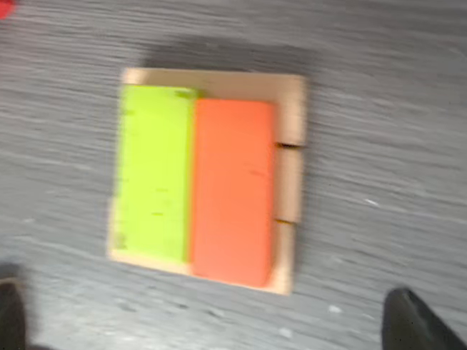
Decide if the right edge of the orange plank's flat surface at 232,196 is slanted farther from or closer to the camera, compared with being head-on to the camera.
closer
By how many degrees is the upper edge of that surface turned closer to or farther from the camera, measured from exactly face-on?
13 degrees closer
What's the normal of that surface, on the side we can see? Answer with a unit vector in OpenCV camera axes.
x=-0.26, y=0.18, z=-0.95
